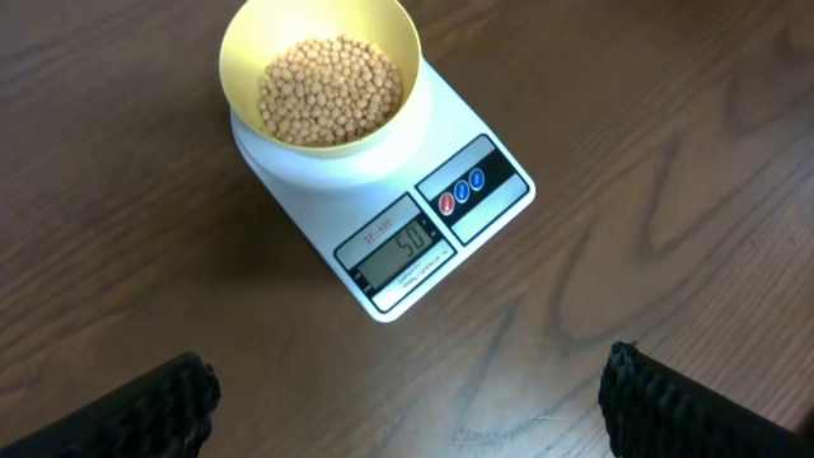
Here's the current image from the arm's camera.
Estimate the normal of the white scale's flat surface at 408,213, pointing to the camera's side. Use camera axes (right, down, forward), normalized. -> [0.12, -0.16, -0.98]
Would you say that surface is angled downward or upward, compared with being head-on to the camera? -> Up.
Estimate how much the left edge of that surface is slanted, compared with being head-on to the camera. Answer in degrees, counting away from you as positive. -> -7
